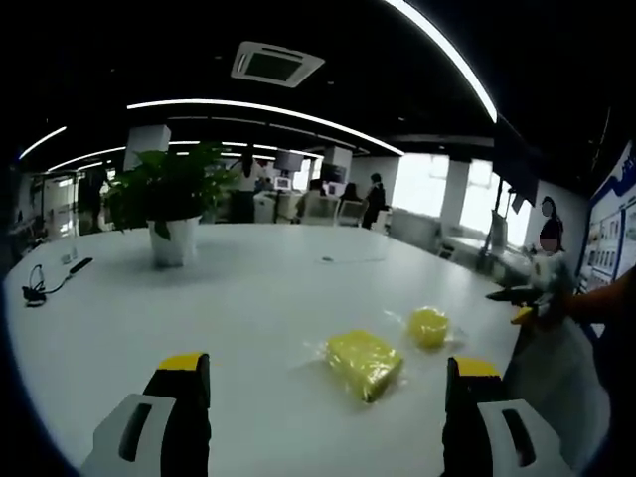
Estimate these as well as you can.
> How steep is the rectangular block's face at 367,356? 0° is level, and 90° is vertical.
2 degrees
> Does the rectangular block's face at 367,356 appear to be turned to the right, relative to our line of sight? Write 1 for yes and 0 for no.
1
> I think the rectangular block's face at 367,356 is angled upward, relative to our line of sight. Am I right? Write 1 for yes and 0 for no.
1
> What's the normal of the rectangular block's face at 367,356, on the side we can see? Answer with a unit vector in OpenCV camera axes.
[0.13, -0.96, -0.25]
